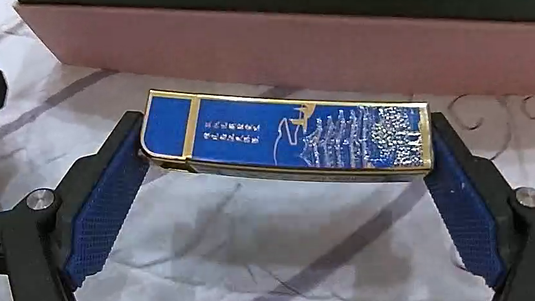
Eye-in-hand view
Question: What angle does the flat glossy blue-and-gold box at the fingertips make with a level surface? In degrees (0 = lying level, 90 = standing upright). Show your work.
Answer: Ends: right 435,144; left 142,124
Axis, left to right (right, down, forward): x=0.99, y=0.08, z=-0.12
Up: x=-0.14, y=-0.34, z=-0.93
Result: 3°.

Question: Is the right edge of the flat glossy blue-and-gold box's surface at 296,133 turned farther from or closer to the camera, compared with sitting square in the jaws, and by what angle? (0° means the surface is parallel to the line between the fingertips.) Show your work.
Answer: Normal (right, down, forward): x=-0.09, y=-0.28, z=-0.96
Line between the fingertips: x=1.00, y=0.01, z=-0.03
Result: 3° closer.

